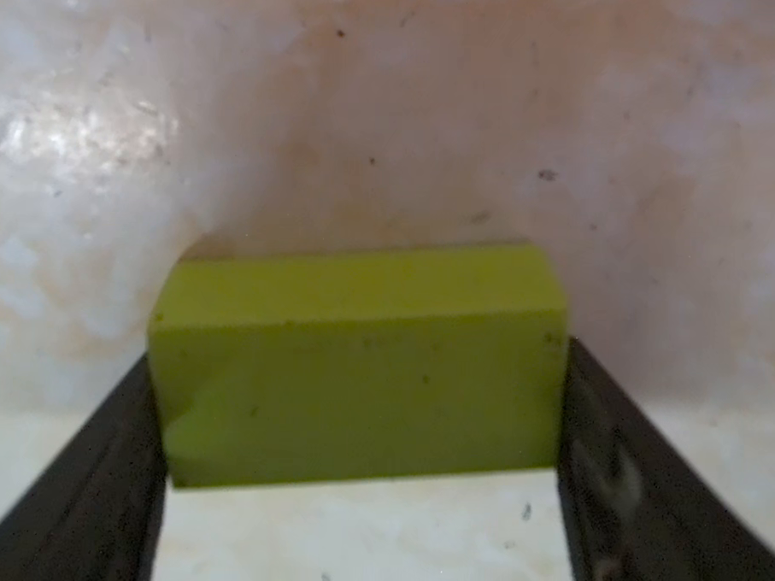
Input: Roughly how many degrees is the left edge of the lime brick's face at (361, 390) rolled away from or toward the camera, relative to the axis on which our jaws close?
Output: Toward by 1°
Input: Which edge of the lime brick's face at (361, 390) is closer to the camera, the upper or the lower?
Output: Upper
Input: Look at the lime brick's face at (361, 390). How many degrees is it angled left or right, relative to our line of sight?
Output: Right by 2°
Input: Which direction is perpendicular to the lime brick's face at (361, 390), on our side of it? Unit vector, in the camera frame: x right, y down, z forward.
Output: [0.06, 0.57, -0.82]
